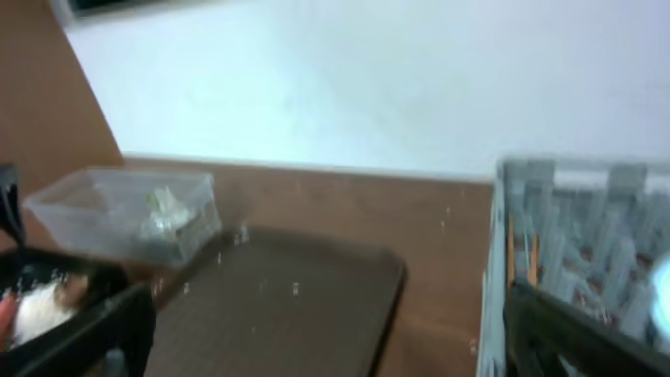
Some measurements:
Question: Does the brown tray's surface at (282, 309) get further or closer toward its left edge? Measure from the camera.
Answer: further

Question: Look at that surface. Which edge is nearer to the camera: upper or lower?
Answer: lower

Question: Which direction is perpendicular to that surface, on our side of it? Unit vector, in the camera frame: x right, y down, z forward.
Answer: x=-0.13, y=-0.86, z=-0.49

